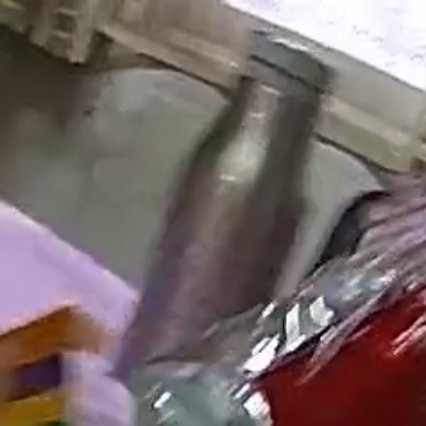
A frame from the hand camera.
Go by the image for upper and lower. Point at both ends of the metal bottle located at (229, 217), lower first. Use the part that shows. (141, 382) and (307, 49)
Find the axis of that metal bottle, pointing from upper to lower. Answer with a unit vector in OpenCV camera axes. (-0.49, 0.87, -0.01)
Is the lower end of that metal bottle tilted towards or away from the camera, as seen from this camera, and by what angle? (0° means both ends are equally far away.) towards by 1°
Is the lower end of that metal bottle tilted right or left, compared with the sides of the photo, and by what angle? left by 27°
